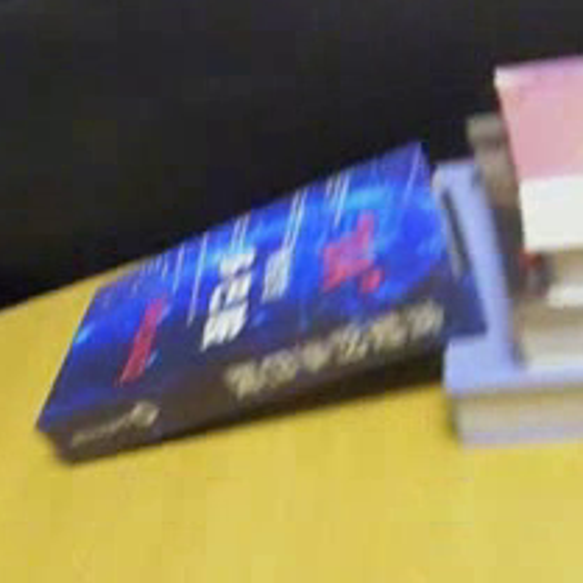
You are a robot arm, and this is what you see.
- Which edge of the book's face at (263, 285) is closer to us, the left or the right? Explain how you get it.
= Normal (right, down, forward): (-0.50, -0.75, -0.42)
Result: Right
